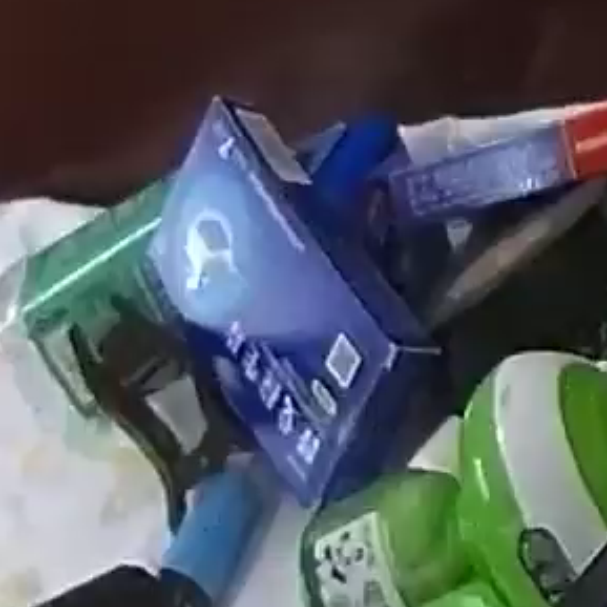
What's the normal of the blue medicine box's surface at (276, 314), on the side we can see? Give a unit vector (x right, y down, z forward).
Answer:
(-0.75, -0.07, -0.66)
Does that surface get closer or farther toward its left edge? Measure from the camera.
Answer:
farther
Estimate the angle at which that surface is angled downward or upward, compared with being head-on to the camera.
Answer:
6° upward
